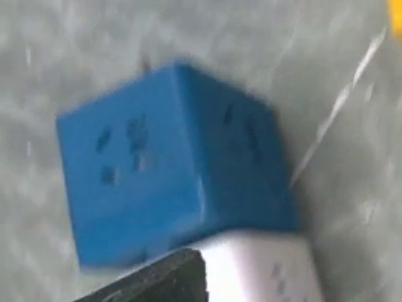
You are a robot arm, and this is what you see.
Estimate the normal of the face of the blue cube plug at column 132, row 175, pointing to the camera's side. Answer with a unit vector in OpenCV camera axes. x=-0.58, y=-0.17, z=-0.80
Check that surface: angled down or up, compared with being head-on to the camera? Up
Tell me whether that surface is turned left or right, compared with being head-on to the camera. Left
